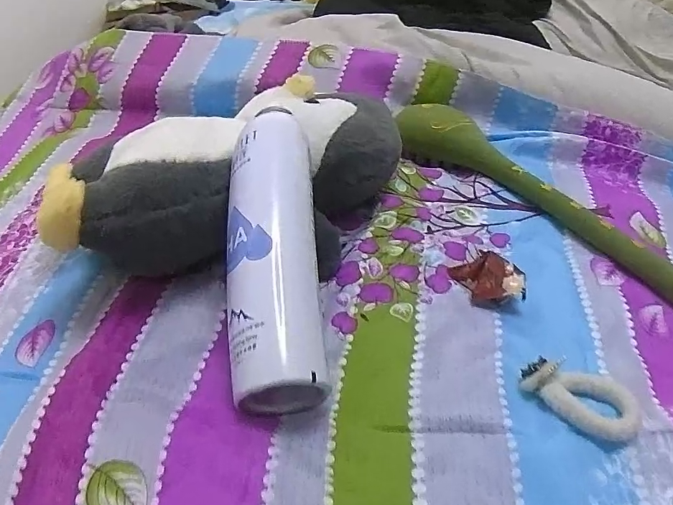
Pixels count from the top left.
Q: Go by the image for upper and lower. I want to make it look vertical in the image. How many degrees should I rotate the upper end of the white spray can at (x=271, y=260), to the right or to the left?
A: turn it right by 2°
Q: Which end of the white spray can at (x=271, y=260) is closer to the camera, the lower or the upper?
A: lower
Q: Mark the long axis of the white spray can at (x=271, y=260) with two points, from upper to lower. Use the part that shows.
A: (x=275, y=107) and (x=284, y=413)
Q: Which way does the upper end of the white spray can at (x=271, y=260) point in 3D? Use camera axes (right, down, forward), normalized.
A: (-0.10, -0.83, 0.55)
